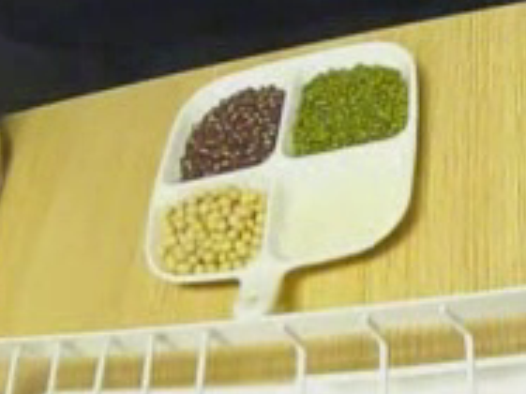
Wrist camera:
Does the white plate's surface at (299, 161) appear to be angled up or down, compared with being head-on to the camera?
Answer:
up
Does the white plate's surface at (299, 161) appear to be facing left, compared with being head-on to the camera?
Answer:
yes
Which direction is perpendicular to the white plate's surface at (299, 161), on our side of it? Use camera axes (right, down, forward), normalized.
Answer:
x=-0.42, y=-0.63, z=-0.66
